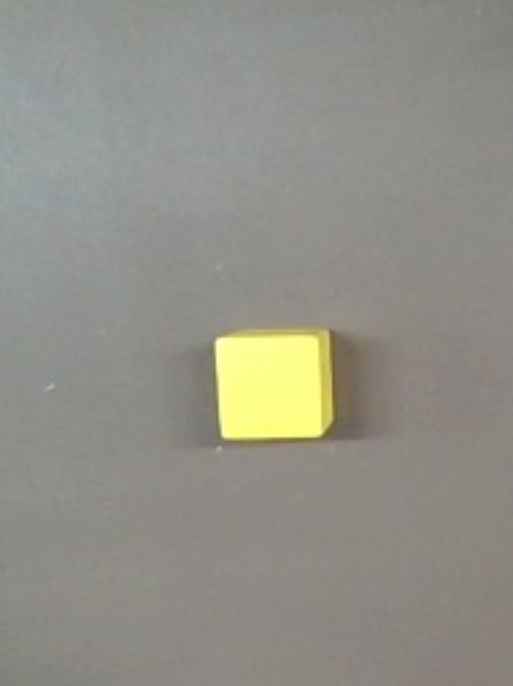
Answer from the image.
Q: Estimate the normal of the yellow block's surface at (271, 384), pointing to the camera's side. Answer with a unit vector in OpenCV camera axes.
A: x=-0.18, y=0.08, z=-0.98
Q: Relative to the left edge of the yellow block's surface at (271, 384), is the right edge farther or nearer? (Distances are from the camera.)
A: nearer
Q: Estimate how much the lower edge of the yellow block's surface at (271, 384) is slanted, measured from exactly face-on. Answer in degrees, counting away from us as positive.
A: 7
